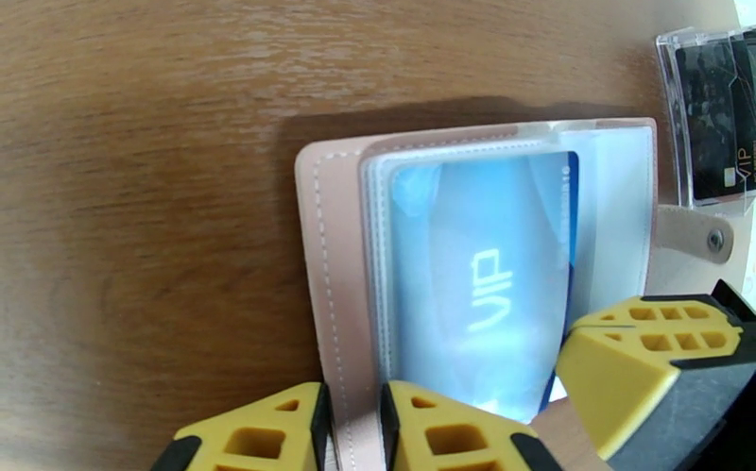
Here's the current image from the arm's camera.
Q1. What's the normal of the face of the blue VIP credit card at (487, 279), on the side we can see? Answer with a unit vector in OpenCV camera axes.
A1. x=0.36, y=0.18, z=-0.91

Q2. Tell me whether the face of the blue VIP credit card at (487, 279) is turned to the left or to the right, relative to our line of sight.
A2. To the right

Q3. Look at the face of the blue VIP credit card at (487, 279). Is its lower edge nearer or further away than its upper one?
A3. Further away

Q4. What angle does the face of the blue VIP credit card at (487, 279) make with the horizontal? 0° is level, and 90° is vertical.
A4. 4 deg

